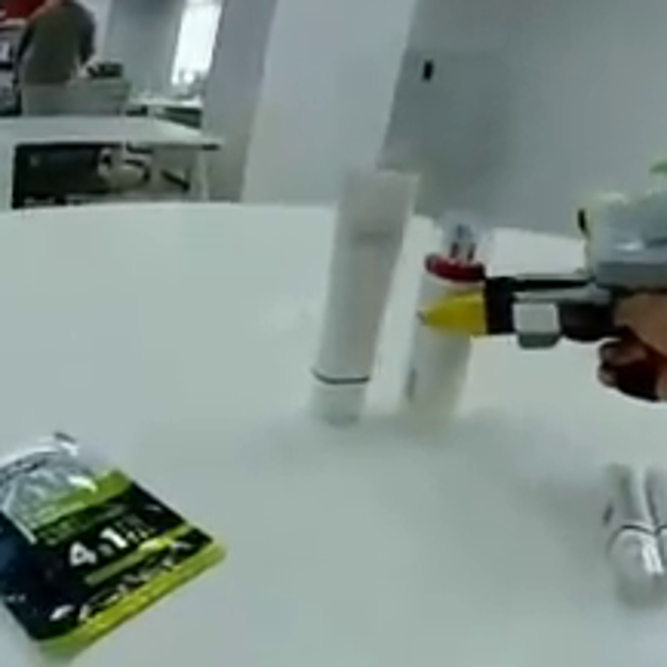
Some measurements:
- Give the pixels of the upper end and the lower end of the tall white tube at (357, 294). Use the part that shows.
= (384, 169) and (331, 421)
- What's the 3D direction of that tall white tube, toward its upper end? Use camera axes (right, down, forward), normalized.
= [0.18, -0.94, -0.29]
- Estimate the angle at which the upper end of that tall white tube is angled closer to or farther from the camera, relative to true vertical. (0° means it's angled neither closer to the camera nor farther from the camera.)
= Farther from the camera by 4 deg.
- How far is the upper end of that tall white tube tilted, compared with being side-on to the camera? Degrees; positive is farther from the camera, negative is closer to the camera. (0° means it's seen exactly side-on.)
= -14
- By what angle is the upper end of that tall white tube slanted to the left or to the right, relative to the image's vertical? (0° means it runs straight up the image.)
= To the right by 12 deg.
